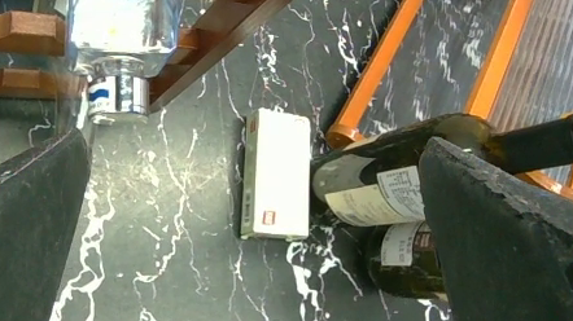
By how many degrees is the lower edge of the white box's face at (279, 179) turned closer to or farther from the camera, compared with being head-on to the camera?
closer to the camera by 8°
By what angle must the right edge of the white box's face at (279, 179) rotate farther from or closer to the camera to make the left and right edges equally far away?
turn it closer to the camera by 26°
